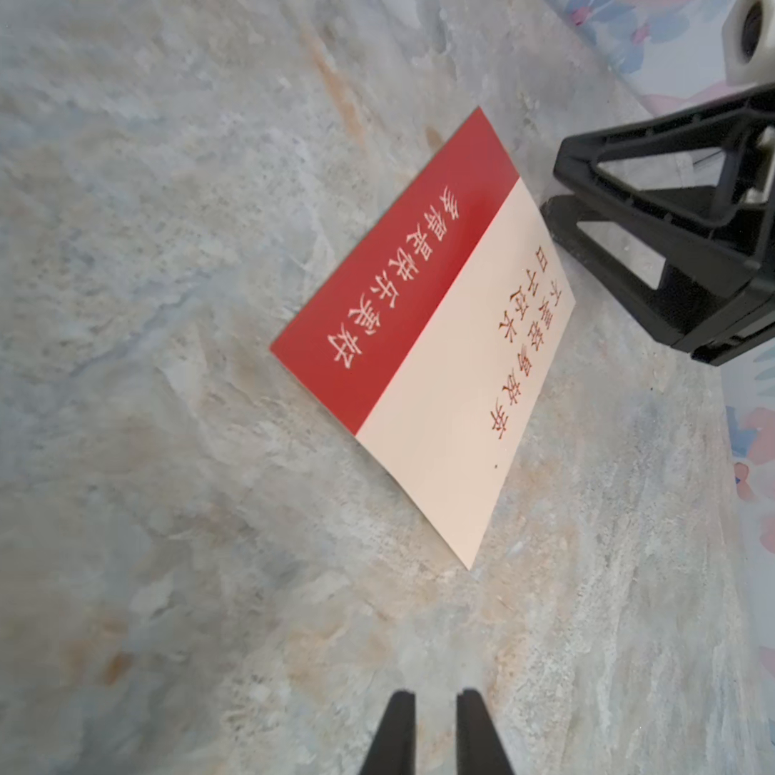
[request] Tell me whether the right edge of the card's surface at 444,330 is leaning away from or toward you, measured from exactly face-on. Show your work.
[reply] Normal (right, down, forward): x=0.62, y=-0.23, z=-0.75
Result: Away.
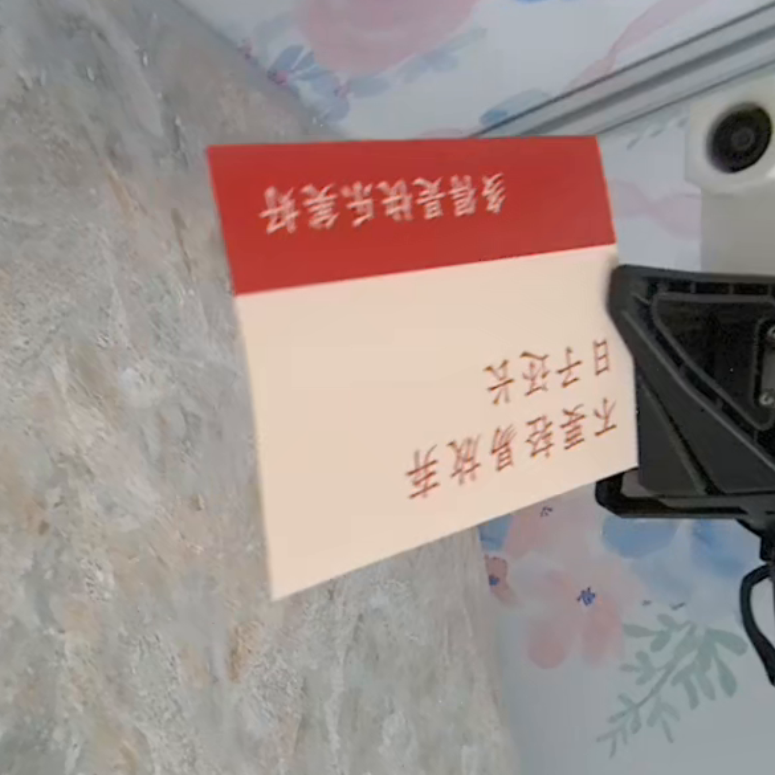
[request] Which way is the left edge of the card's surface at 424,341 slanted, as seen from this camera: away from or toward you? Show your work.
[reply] Normal (right, down, forward): x=0.70, y=-0.04, z=-0.71
Result: Toward.
